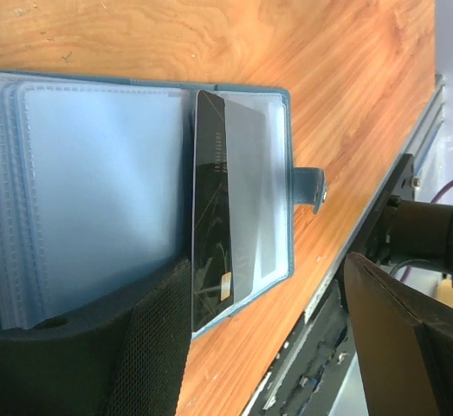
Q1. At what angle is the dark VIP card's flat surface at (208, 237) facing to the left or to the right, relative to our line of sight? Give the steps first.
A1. Normal (right, down, forward): [0.85, 0.10, -0.53]
Result: To the right by 56°.

